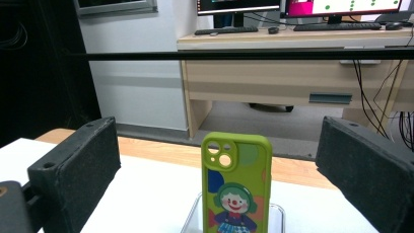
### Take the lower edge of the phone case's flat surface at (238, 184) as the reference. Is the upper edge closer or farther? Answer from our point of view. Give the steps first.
Normal (right, down, forward): (-0.29, 0.25, -0.92)
Result: closer

